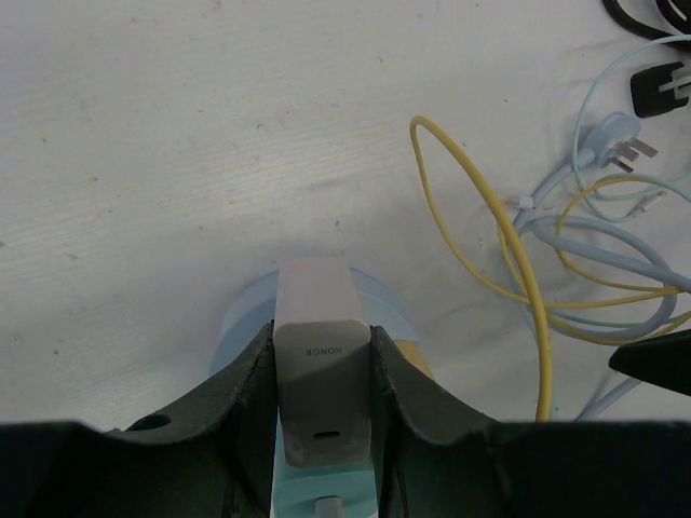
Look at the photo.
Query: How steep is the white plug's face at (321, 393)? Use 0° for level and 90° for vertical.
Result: 22 degrees
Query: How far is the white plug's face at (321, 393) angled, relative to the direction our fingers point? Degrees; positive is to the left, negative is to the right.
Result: -6
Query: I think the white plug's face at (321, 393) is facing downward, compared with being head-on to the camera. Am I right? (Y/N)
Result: Y
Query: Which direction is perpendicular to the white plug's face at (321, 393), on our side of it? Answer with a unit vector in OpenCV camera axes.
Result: x=0.09, y=0.36, z=-0.93
